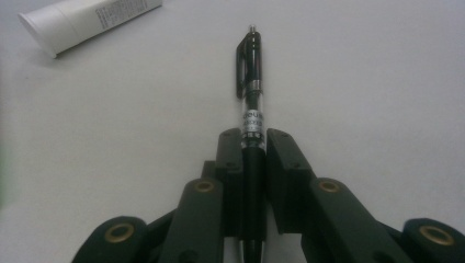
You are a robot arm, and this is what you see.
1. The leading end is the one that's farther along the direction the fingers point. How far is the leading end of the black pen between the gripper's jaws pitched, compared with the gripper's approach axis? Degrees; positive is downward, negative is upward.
-38
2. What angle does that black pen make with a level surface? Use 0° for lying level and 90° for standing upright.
1 degree
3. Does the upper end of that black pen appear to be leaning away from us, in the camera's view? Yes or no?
yes
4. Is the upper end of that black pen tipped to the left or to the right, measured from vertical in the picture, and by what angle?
left by 2 degrees
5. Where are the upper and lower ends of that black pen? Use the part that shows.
(247,26) and (256,262)
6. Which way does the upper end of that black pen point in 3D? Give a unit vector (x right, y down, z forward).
[0.01, -0.82, 0.57]
